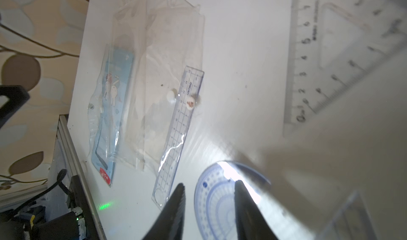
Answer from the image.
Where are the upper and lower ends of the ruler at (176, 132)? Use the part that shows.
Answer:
(192, 67) and (158, 208)
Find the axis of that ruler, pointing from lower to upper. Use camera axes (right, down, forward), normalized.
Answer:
x=0.27, y=-0.93, z=-0.24
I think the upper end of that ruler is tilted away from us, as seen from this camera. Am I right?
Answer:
Nope
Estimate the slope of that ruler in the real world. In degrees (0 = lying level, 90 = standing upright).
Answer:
0 degrees
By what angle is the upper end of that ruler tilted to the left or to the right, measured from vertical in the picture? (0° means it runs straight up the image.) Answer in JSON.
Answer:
{"direction": "right", "degrees": 13}
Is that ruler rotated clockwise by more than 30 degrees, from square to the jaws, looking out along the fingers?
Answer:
Nope
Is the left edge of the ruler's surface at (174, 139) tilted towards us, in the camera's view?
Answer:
Nope
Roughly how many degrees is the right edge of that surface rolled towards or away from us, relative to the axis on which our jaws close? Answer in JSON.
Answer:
{"direction": "towards", "degrees": 34}
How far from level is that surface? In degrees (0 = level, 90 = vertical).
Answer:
0 degrees
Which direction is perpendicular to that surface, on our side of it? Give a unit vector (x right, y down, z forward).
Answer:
x=-0.58, y=0.04, z=-0.81
